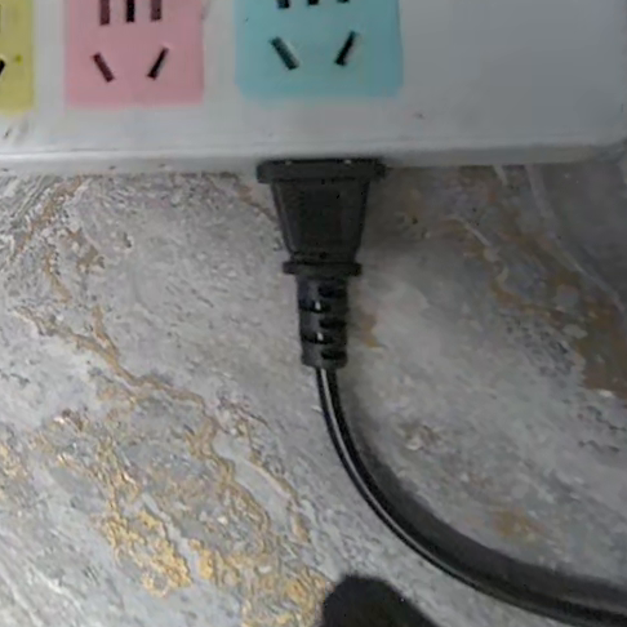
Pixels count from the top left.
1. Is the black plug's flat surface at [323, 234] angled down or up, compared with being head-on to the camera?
down
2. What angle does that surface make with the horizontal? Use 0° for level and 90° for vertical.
15°
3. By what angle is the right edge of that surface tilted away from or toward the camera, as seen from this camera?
away from the camera by 3°
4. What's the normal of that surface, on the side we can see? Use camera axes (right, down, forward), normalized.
[0.04, 0.27, -0.96]
